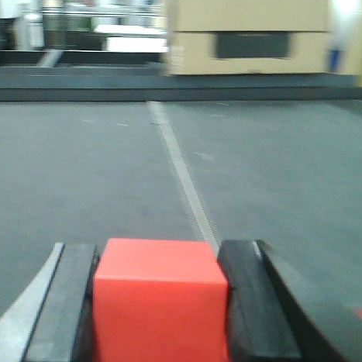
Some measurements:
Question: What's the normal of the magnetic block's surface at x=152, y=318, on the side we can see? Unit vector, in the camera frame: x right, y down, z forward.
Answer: [0.12, 0.17, -0.98]

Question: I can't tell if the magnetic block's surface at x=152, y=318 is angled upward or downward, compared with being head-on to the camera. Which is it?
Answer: Downward.

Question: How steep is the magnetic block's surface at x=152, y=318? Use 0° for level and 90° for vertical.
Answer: 70°.

